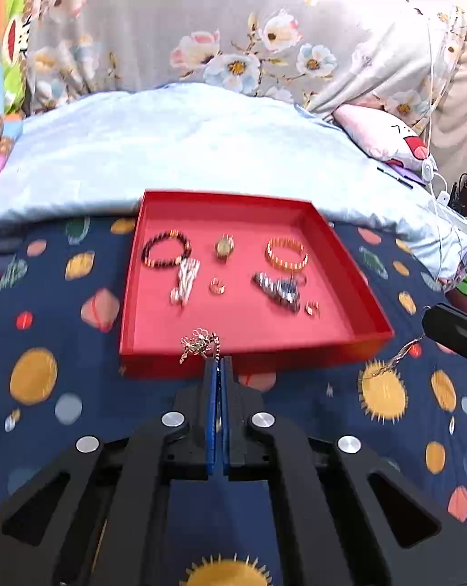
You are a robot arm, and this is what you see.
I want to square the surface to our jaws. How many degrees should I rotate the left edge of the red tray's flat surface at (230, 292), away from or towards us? turn it 7 degrees away from us
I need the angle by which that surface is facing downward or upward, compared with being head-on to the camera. 42 degrees upward
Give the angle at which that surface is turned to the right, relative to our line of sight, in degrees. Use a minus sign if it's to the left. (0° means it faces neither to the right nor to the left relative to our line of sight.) 13
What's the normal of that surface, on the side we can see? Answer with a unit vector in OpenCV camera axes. x=0.18, y=-0.66, z=-0.73
